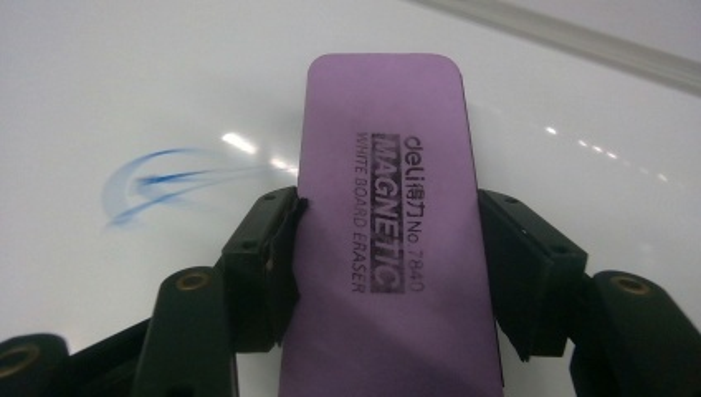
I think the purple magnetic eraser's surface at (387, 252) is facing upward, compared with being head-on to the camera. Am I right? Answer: Yes.
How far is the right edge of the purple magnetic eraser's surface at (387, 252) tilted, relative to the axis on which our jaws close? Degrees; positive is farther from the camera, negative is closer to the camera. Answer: -3
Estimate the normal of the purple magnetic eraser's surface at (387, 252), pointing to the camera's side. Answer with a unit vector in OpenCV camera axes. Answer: x=-0.04, y=-0.32, z=-0.95
